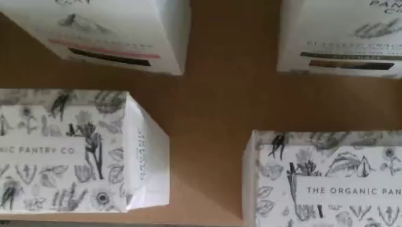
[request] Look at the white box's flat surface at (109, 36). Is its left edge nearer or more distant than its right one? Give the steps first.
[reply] Normal (right, down, forward): [-0.13, 0.98, -0.18]
Result: More distant.
